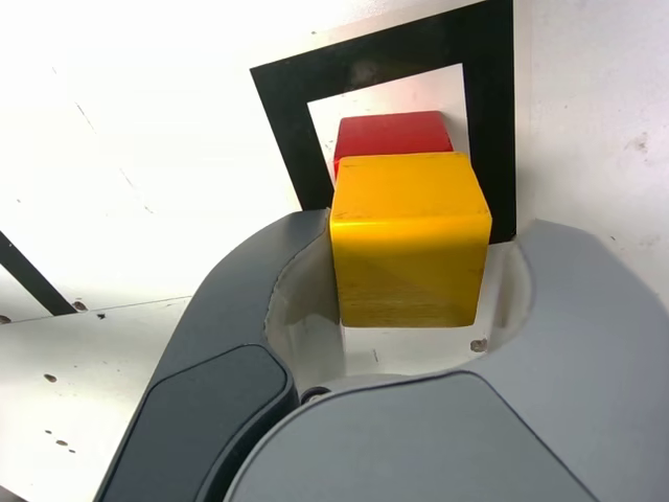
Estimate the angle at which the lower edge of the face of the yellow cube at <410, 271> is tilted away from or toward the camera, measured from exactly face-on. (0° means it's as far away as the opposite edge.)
Away by 36°.
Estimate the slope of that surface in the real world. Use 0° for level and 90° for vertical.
5°.
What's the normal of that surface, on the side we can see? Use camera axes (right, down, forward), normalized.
x=-0.09, y=0.55, z=-0.83
